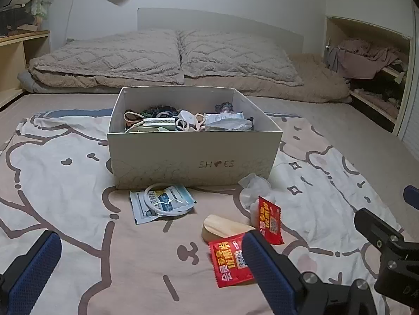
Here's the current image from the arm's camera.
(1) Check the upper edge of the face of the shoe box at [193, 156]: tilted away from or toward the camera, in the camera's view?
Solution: Toward the camera
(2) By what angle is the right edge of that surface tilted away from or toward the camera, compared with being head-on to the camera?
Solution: Away from the camera by 13°
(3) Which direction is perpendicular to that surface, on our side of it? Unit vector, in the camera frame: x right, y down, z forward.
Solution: [0.24, 0.57, -0.79]
